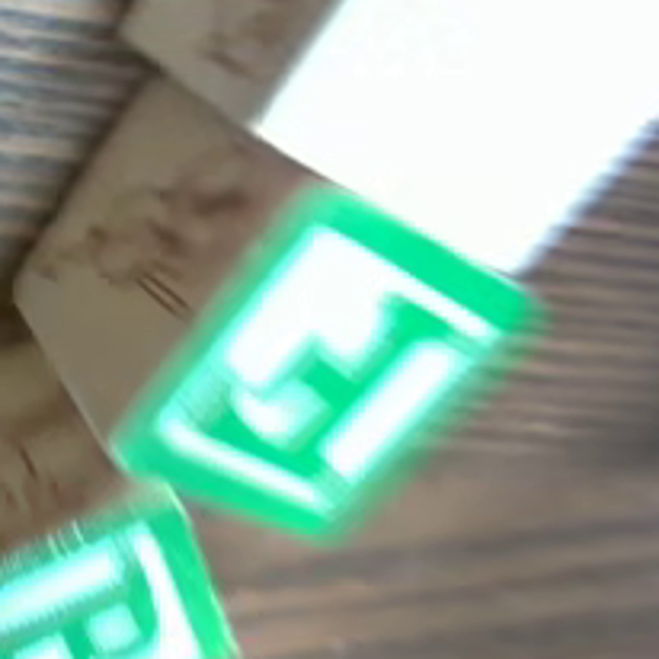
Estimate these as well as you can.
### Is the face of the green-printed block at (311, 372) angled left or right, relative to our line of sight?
right

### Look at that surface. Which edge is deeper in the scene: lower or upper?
lower

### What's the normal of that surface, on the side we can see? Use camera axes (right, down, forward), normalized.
x=0.50, y=0.51, z=-0.70

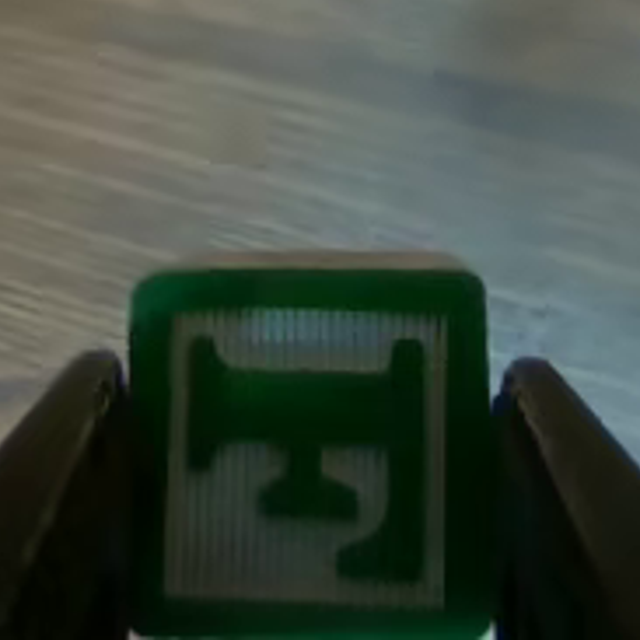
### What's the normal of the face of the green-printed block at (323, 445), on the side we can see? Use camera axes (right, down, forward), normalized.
x=-0.02, y=0.08, z=-1.00

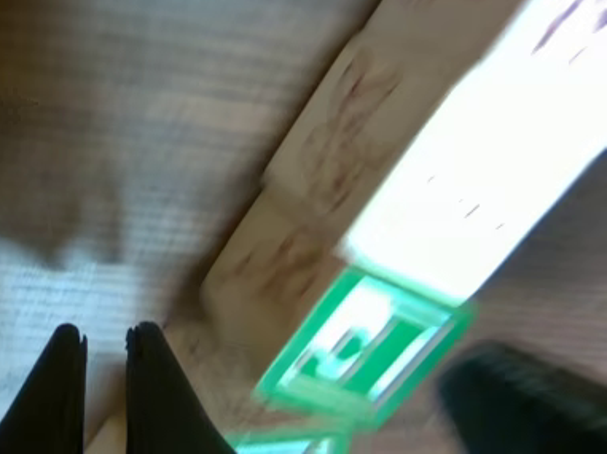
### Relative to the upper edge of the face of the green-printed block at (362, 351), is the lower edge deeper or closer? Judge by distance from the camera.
deeper

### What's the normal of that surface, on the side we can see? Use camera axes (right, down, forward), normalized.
x=0.43, y=0.48, z=-0.77

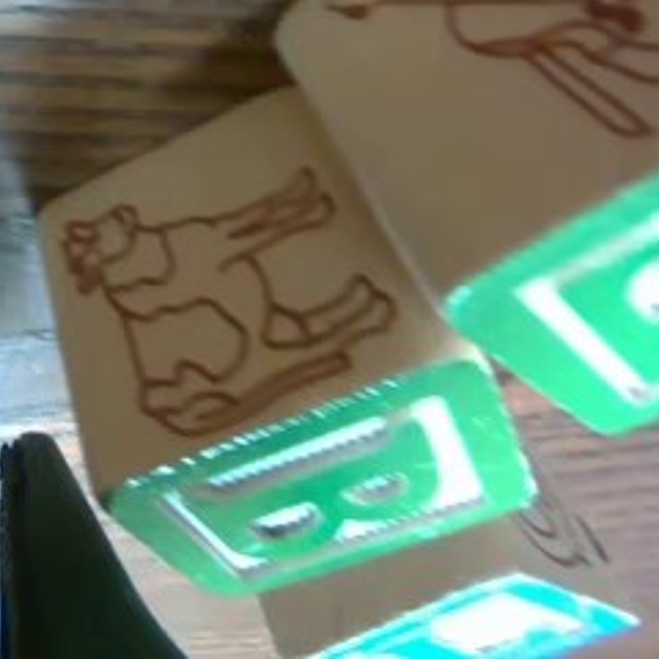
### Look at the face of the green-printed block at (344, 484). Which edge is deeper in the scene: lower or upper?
lower

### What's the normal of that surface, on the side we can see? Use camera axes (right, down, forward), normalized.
x=0.32, y=0.74, z=-0.60

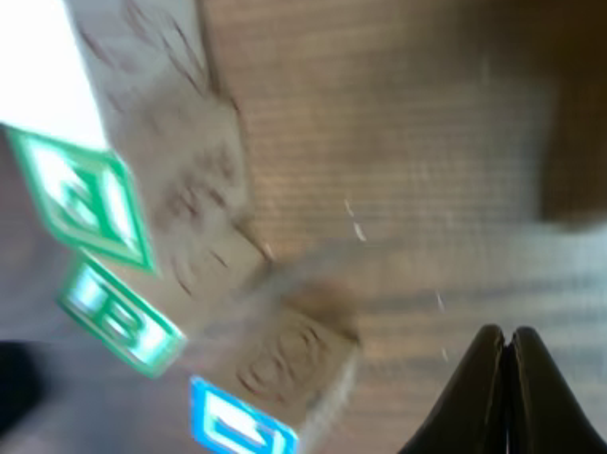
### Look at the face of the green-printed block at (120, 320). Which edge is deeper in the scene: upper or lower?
lower

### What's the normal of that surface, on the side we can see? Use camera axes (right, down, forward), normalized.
x=-0.56, y=0.53, z=-0.64

